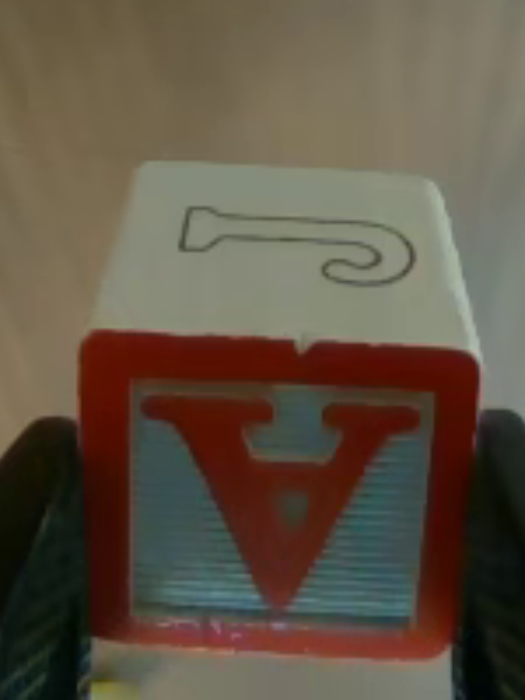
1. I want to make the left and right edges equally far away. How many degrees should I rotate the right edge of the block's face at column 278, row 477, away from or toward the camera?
Turn it 1 deg toward the camera.
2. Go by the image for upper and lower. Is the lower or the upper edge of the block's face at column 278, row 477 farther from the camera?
Lower.
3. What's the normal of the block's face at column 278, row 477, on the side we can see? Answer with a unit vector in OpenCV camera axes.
[0.01, 0.51, -0.86]
